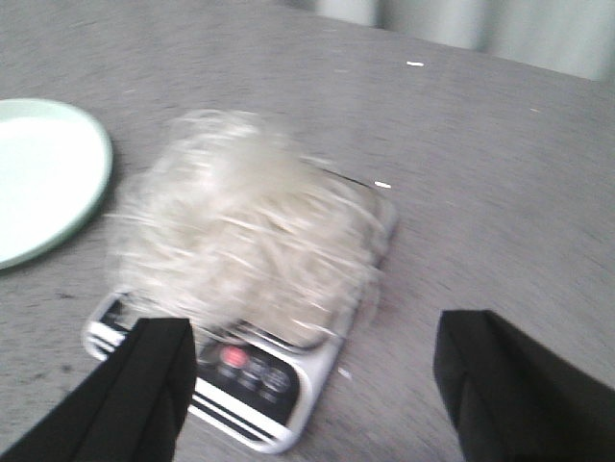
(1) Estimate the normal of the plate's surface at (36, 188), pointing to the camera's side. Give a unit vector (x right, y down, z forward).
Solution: (0.00, -0.58, -0.82)
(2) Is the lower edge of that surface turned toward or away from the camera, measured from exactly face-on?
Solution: Toward
